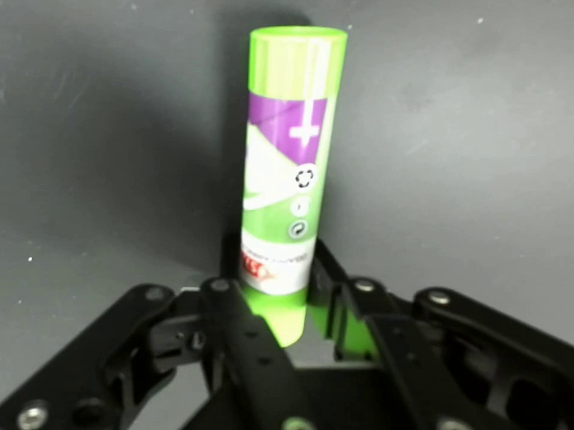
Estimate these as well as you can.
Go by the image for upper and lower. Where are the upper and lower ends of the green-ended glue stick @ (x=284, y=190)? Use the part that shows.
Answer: (x=299, y=26) and (x=269, y=344)
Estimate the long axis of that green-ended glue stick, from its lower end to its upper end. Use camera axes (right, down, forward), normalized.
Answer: (0.09, -0.90, -0.44)
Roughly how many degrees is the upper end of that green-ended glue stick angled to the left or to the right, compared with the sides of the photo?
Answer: 5 degrees to the right.
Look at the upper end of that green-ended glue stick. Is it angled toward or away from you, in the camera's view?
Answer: Toward me.
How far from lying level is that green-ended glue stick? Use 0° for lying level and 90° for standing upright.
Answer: 2 degrees.
